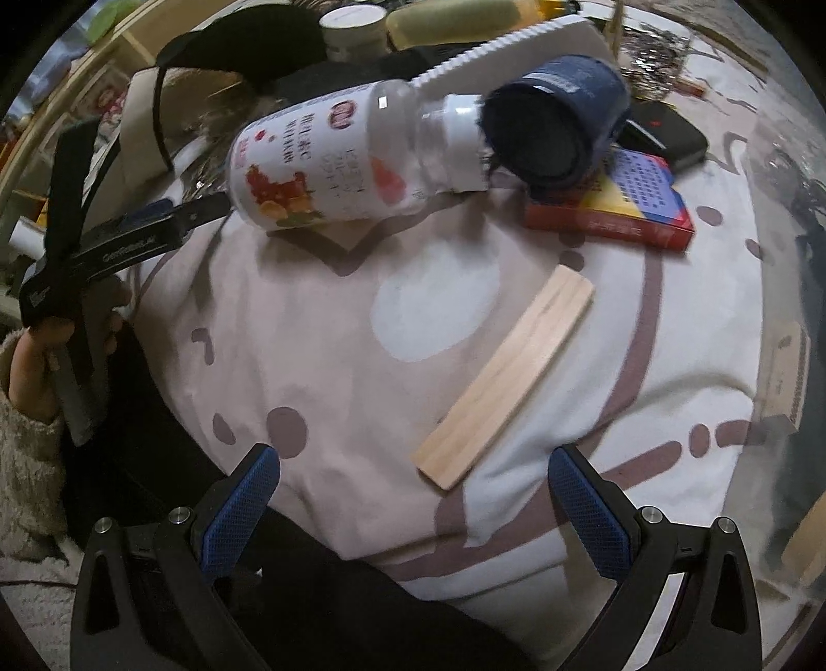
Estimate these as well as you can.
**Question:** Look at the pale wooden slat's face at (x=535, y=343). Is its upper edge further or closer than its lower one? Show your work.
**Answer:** Normal (right, down, forward): x=-0.15, y=-0.27, z=-0.95
Result: Further.

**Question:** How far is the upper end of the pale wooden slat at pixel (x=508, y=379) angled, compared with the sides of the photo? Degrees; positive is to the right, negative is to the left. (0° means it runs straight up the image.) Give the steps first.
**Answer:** Ends: upper (x=581, y=274); lower (x=427, y=478)
Result: 37

